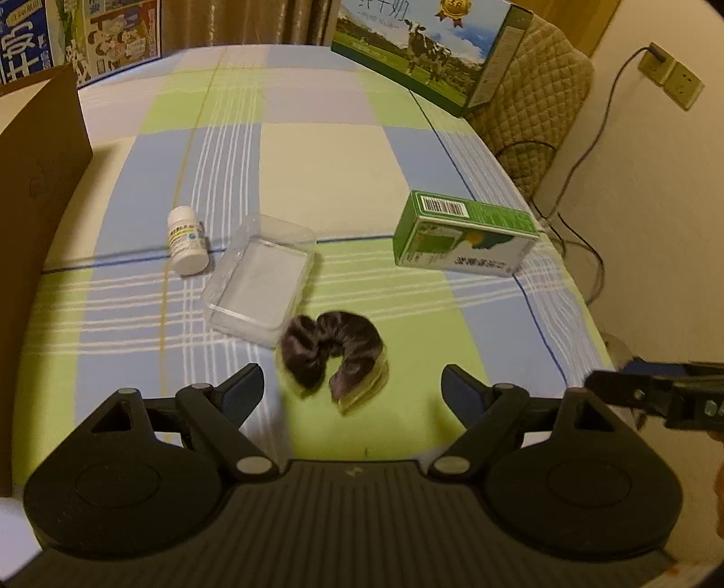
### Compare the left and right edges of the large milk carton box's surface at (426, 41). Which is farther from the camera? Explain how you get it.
Normal (right, down, forward): (-0.64, 0.57, -0.52)
Result: left

